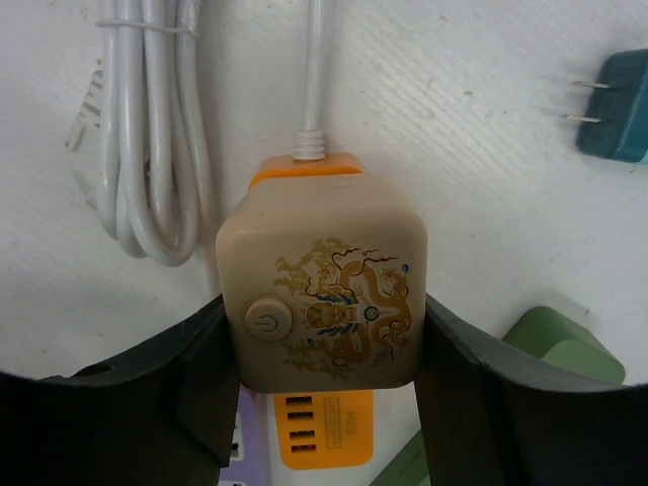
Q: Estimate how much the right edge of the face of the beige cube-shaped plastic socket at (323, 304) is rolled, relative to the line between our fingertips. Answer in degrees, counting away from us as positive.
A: 1
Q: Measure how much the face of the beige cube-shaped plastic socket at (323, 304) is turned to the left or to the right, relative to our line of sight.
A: 0 degrees
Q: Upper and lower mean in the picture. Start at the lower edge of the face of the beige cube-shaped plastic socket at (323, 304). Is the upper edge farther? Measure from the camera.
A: No
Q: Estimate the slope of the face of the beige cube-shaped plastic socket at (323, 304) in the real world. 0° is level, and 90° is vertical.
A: 4 degrees
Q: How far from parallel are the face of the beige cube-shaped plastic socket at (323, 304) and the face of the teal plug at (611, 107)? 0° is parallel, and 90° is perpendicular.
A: 86 degrees
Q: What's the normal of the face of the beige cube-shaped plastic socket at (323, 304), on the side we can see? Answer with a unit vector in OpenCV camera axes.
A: [0.00, 0.30, -0.95]
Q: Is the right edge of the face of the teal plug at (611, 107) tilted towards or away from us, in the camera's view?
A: Towards
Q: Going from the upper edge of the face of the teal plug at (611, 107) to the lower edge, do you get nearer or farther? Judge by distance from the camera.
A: Nearer
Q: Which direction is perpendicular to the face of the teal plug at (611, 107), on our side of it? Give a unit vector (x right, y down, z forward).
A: [-0.99, -0.08, -0.10]
